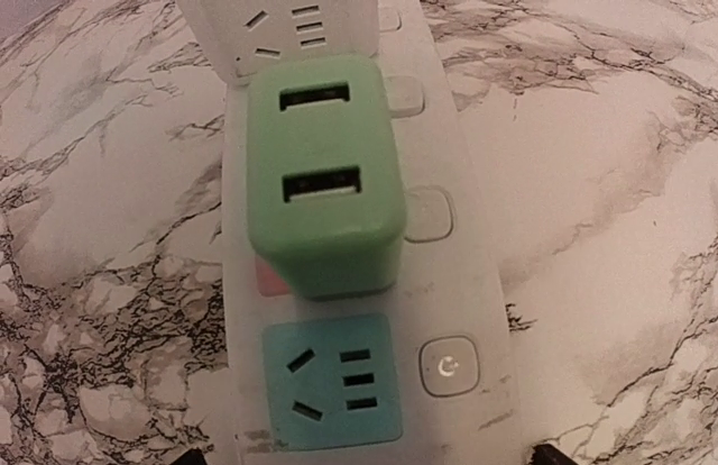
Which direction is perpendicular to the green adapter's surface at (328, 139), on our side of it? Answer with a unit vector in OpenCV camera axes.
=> x=-0.04, y=-0.33, z=-0.94
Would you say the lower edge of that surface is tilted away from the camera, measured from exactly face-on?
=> no
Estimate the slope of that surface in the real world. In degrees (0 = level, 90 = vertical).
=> 2 deg
